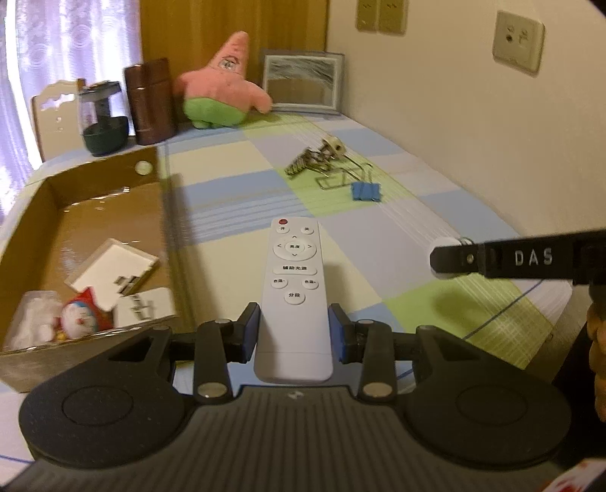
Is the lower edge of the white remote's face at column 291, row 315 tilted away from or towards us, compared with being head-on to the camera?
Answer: towards
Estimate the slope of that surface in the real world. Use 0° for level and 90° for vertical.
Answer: 4 deg
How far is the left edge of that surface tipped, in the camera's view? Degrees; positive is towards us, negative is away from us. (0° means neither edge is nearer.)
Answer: 2
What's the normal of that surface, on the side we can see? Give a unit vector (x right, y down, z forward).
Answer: [0.05, -0.78, -0.62]
